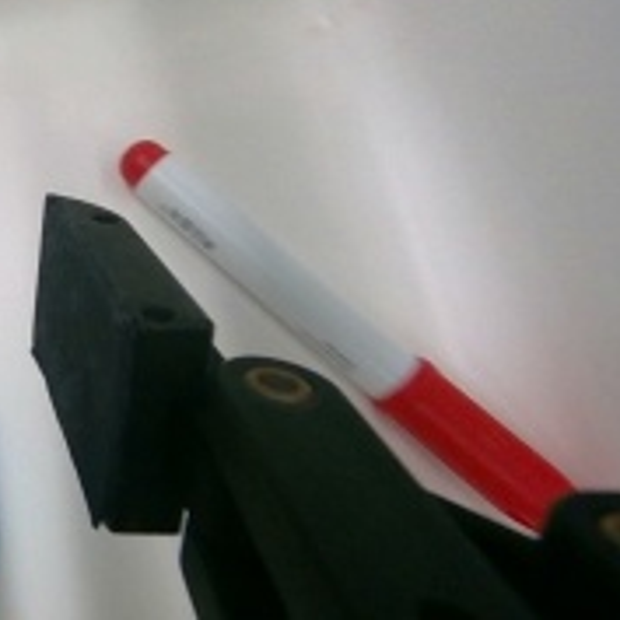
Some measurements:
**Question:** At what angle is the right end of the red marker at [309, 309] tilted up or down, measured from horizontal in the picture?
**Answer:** 40° down.

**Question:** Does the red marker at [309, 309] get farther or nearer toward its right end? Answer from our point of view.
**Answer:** Farther.

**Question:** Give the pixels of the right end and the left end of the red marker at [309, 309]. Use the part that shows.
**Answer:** [558, 514] and [125, 155]

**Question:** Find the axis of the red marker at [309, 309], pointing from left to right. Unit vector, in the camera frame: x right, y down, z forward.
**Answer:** x=0.72, y=0.67, z=0.15

